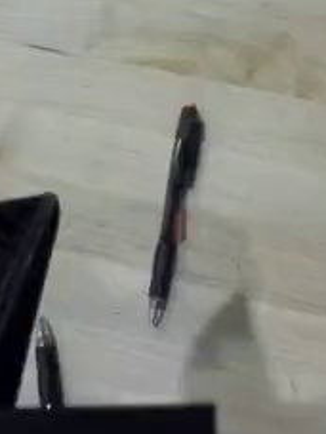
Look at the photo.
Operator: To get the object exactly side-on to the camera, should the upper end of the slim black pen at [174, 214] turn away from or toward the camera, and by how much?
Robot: turn it toward the camera by 12 degrees
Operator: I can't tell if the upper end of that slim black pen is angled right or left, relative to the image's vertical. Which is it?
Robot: right
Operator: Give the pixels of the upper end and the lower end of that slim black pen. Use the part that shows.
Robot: [195, 106] and [152, 325]
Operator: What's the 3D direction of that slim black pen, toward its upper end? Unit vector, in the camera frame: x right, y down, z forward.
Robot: [0.19, -0.96, 0.19]
